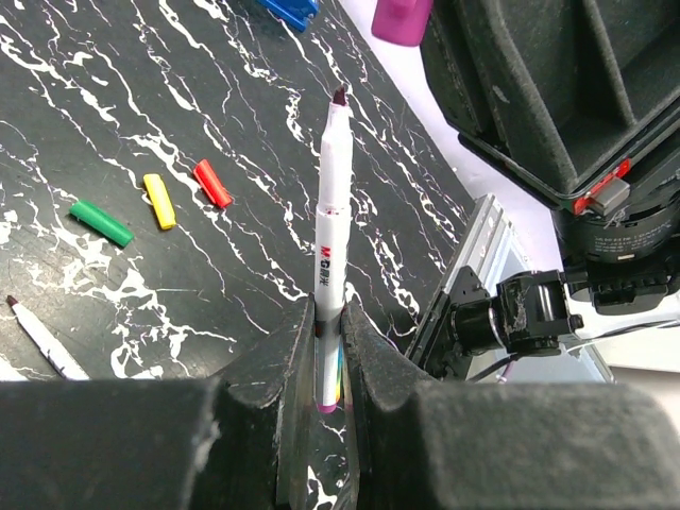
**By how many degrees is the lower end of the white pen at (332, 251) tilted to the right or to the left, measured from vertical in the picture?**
left by 3 degrees

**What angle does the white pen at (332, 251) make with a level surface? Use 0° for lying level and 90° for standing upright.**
38 degrees

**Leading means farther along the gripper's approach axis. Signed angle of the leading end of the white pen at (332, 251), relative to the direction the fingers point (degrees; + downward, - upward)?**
-68

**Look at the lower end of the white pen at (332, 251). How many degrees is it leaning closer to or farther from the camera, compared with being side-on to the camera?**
farther by 32 degrees

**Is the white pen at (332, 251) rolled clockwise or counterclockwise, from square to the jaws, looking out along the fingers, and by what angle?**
CW by 3 degrees

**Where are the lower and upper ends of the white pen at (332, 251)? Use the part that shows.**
(324, 412) and (340, 87)

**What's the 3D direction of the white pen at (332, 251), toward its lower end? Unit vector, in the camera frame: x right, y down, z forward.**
[-0.05, 0.88, 0.46]

